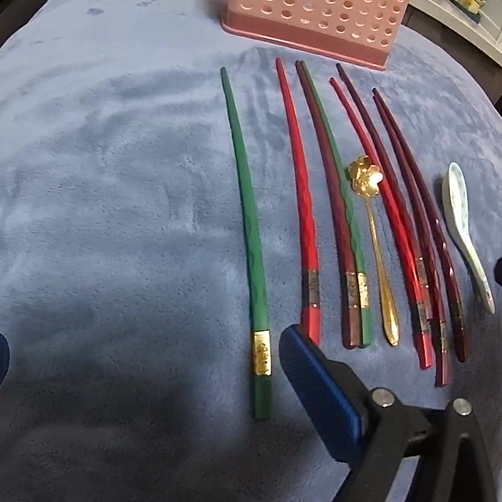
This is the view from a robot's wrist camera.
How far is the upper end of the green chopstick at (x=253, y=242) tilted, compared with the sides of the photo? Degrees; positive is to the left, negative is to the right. 6
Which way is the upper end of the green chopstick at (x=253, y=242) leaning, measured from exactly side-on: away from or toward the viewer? away from the viewer
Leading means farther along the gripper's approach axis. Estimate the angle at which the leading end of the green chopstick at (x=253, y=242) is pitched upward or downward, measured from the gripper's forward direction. 46 deg upward
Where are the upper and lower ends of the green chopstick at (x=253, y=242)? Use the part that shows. (x=222, y=67) and (x=262, y=419)
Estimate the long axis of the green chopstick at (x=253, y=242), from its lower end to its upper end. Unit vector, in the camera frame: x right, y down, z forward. (-0.10, -0.90, 0.43)
